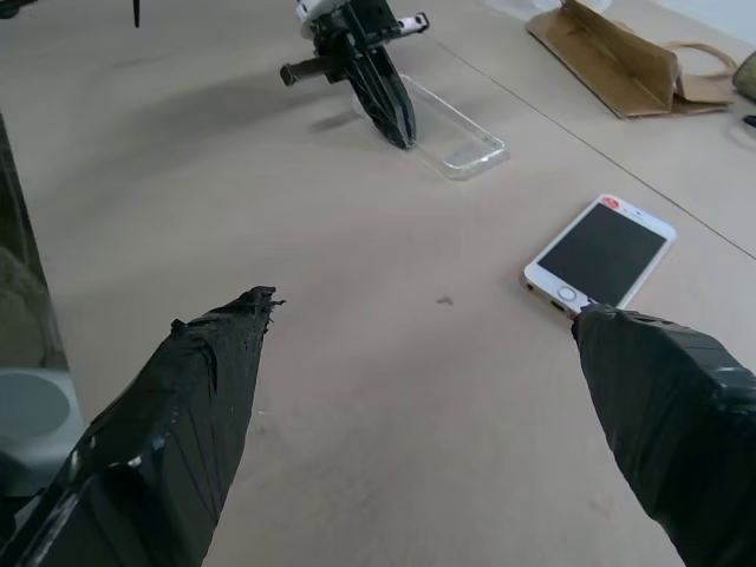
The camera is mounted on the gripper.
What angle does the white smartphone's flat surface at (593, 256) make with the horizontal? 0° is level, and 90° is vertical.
1°.
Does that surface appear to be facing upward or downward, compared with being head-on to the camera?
Upward.
